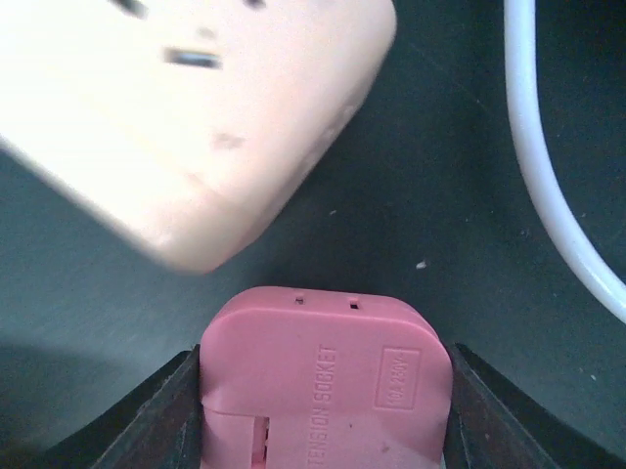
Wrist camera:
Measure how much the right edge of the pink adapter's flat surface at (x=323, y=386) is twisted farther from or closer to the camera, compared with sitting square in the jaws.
1° farther
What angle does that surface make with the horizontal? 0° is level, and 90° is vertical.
1°
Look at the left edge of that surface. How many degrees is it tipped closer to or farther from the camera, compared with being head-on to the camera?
2° closer
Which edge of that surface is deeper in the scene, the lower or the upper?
lower
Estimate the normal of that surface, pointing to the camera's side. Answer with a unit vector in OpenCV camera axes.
(0.01, 0.10, -0.99)
